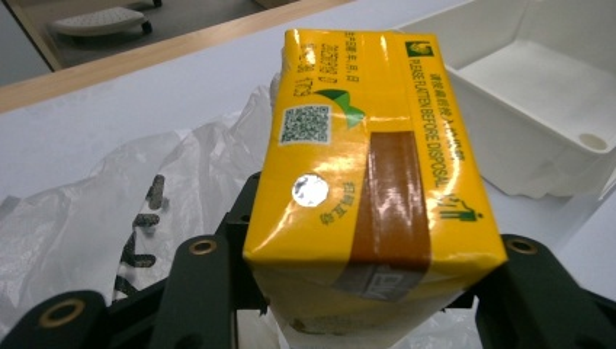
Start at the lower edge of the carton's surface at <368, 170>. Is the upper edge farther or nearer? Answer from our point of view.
Farther
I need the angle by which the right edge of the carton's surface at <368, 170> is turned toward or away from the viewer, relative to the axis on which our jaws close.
0 degrees
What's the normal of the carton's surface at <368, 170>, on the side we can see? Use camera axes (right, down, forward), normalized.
x=-0.01, y=-0.53, z=-0.85
